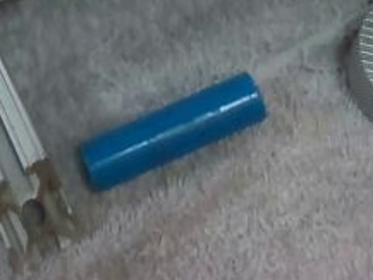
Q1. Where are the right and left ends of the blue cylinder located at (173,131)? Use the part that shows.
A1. (259,93) and (85,171)

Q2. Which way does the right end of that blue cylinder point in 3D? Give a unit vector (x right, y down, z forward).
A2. [0.91, -0.40, 0.13]

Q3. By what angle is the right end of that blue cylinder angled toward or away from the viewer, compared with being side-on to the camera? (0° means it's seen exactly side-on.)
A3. away from the viewer by 7 deg

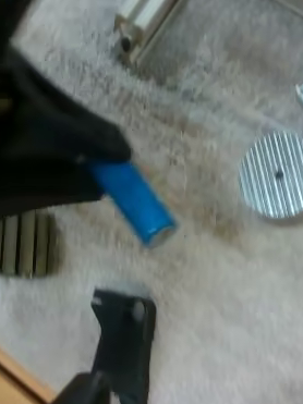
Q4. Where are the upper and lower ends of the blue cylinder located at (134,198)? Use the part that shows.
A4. (101,156) and (166,238)

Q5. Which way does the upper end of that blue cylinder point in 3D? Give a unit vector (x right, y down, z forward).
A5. [-0.56, -0.69, 0.46]

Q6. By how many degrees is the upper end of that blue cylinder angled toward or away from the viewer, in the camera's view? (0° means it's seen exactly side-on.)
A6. away from the viewer by 29 deg

